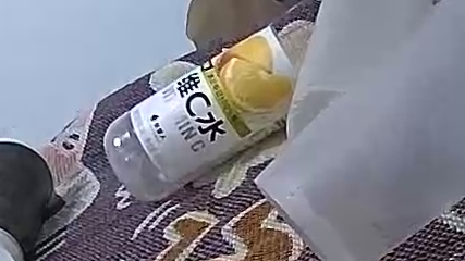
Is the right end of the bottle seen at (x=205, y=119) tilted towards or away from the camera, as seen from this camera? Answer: Towards the camera.
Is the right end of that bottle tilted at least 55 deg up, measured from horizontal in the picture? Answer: No.
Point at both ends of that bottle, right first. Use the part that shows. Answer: (x=296, y=63) and (x=116, y=178)
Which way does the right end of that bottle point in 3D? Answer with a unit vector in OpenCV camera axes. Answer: (0.84, -0.52, -0.15)
